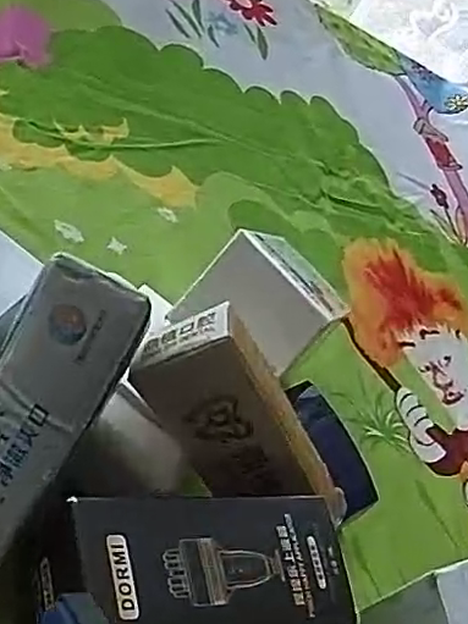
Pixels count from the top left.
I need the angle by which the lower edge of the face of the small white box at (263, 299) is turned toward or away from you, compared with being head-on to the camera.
1° toward

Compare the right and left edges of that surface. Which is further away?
left

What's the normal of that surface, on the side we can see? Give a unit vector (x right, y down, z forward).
(-0.22, -0.01, -0.98)

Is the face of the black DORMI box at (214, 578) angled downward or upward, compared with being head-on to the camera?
up

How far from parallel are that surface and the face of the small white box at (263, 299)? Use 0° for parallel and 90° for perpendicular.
63°

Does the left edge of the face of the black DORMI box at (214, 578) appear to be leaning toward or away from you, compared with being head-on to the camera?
toward

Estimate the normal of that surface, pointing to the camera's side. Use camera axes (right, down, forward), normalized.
(0.54, -0.61, -0.59)

